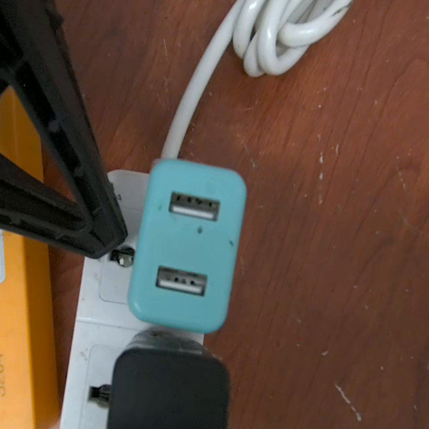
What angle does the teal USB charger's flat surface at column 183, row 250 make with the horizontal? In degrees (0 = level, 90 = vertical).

2 degrees

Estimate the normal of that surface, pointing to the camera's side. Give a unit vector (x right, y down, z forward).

(0.15, -0.22, -0.97)

